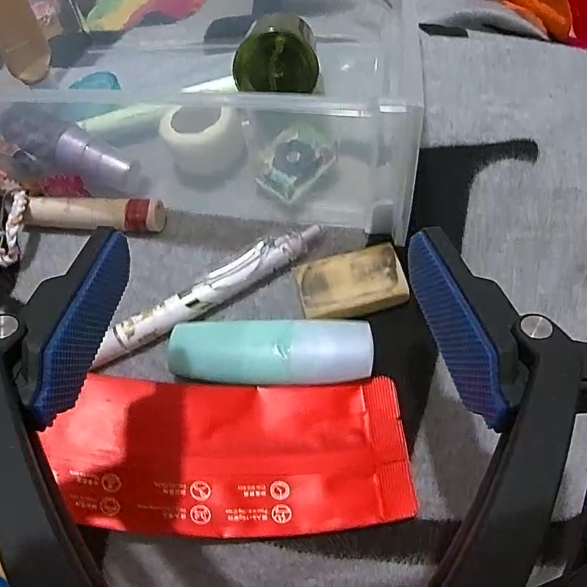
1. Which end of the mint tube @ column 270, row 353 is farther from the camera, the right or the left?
left
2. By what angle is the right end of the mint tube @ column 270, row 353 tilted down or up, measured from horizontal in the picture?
0°
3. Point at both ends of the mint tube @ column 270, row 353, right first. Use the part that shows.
column 373, row 349 and column 167, row 349
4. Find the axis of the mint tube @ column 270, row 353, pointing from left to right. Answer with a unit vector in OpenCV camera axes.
x=0.99, y=-0.03, z=-0.12
